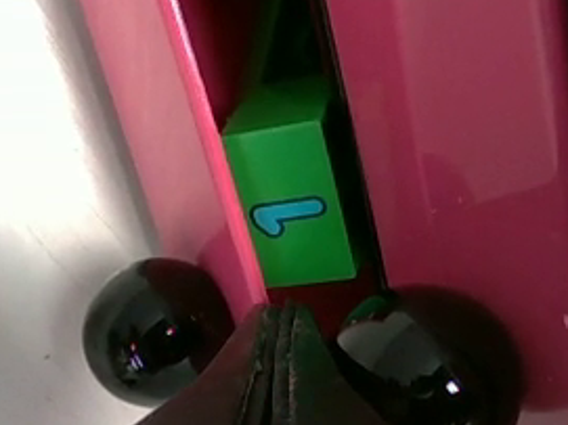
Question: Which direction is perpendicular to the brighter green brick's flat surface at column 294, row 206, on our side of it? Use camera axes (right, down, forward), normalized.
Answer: [-0.23, 0.47, -0.85]

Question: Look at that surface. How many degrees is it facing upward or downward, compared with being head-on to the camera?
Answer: 29 degrees down

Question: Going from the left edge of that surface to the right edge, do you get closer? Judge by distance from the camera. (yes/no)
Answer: Yes

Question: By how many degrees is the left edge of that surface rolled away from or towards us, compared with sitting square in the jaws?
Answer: 11 degrees away

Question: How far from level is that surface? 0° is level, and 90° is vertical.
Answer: 44 degrees

